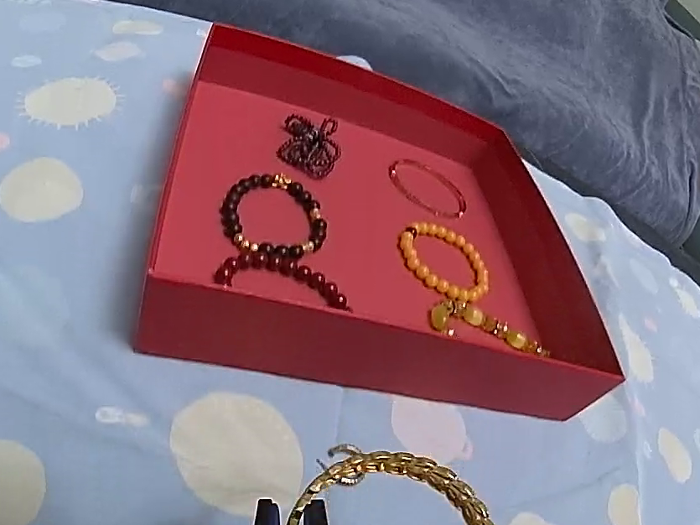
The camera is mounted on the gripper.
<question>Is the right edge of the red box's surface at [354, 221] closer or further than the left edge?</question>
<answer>Further</answer>
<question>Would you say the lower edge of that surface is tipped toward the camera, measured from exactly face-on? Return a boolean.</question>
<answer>True</answer>
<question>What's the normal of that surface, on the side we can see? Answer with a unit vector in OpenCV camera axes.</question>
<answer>[0.42, -0.66, -0.63]</answer>
